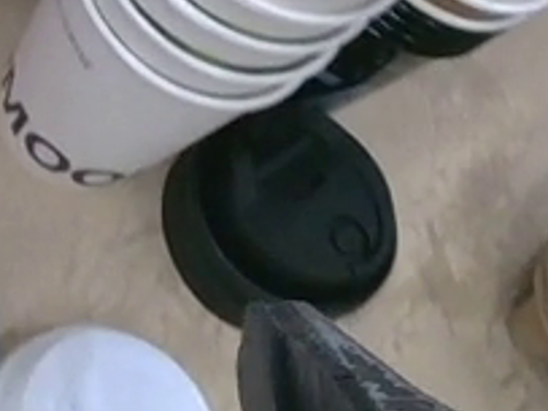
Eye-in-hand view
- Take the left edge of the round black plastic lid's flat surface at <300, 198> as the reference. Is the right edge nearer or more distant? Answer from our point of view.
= More distant.
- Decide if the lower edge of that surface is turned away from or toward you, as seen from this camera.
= Toward me.
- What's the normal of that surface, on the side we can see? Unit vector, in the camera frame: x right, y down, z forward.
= x=0.51, y=-0.38, z=-0.77
